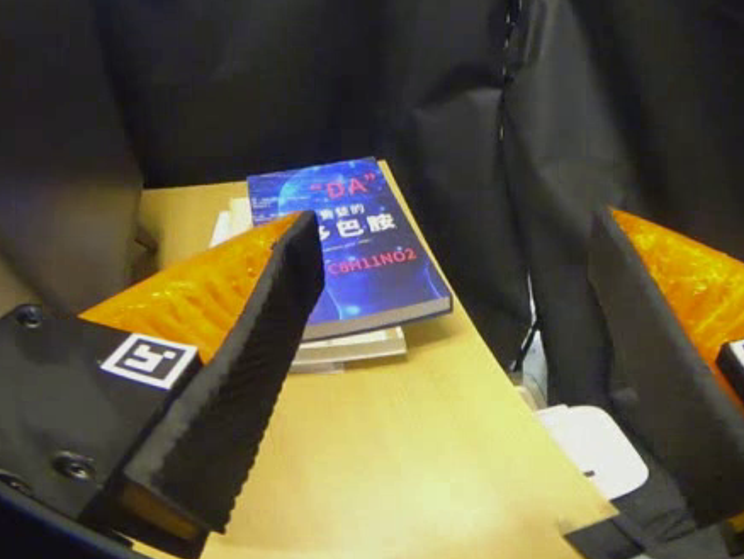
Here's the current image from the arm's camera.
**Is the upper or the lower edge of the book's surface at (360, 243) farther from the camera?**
Upper.

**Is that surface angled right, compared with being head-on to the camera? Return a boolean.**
False

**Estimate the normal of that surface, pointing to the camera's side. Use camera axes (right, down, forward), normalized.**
(-0.14, -0.61, -0.78)

